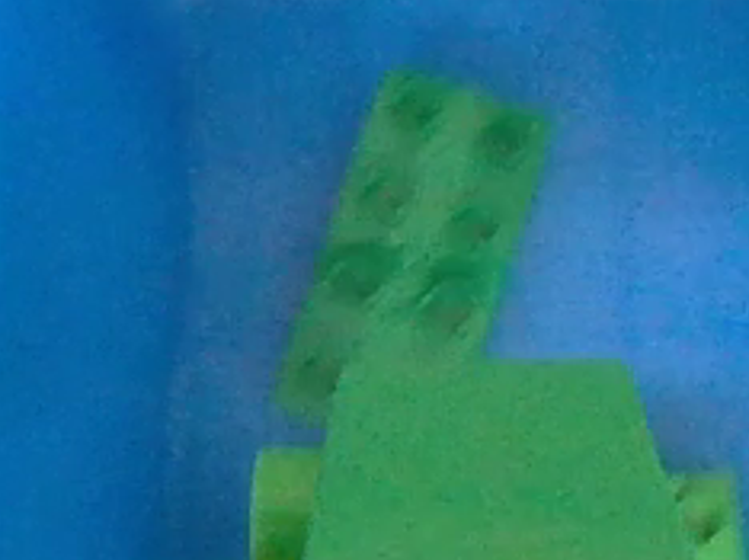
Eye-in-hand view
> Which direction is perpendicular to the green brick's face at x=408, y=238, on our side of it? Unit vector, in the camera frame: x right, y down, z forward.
(0.02, -0.12, -0.99)
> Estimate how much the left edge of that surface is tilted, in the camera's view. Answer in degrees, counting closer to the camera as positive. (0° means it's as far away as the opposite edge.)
2
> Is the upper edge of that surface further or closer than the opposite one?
Further
